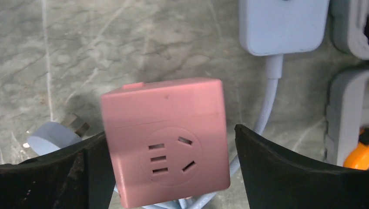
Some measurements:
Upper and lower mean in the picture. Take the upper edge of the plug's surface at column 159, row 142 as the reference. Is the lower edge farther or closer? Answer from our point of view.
Farther.

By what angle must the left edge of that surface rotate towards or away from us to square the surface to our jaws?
Turn it 5 degrees away from us.

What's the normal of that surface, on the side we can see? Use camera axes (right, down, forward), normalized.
x=0.06, y=0.18, z=-0.98

